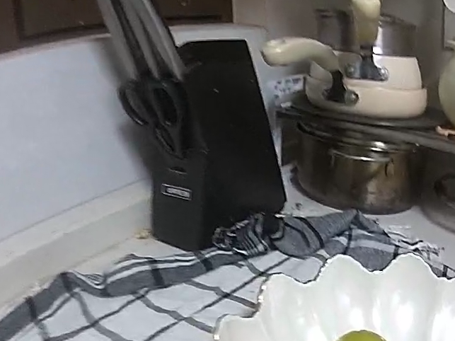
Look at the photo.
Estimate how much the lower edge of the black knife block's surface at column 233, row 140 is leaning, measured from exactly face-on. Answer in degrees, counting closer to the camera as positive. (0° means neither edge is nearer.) -11
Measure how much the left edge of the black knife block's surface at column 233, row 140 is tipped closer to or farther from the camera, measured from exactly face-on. Closer by 49 deg.
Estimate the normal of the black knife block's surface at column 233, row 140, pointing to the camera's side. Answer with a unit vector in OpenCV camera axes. x=0.74, y=0.17, z=-0.65
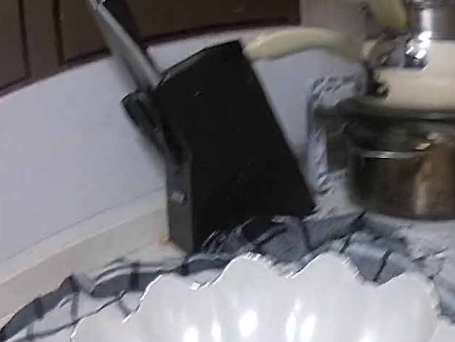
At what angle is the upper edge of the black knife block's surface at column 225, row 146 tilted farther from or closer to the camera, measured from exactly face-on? Closer by 6 deg.
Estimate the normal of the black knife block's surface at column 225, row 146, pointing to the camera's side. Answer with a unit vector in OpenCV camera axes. x=0.40, y=0.14, z=-0.91
